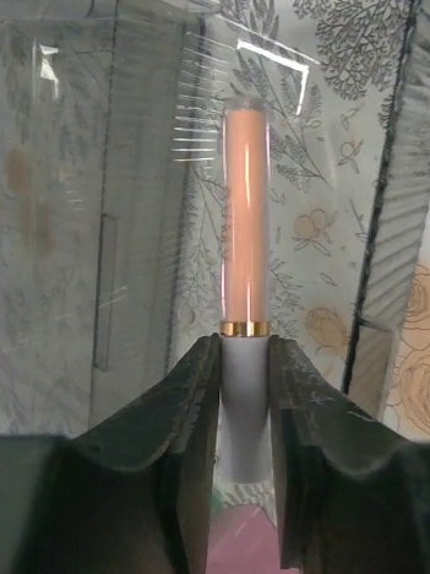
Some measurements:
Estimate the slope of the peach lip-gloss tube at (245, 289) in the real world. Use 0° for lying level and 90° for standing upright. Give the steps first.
Ends: lower (244, 482); upper (247, 97)
Axis, upper to lower (right, down, forward): x=-0.02, y=1.00, z=-0.09
Up: x=-0.63, y=0.18, z=-0.76
Result: 15 deg
